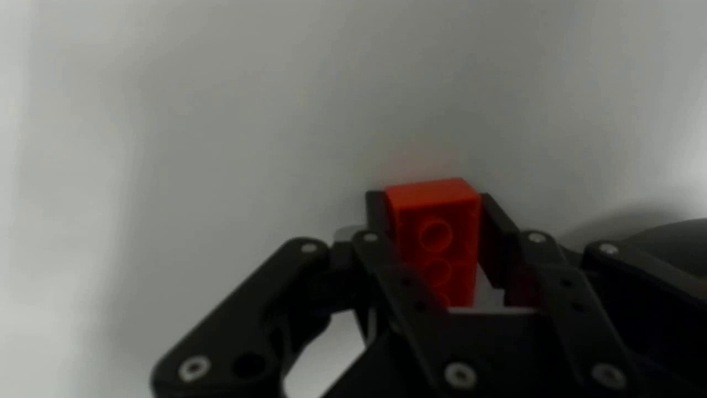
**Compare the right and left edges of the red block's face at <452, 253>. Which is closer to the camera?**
left

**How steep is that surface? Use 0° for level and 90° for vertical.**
4°

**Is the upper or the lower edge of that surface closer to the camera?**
upper

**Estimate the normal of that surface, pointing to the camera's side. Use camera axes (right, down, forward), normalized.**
x=0.11, y=0.35, z=-0.93

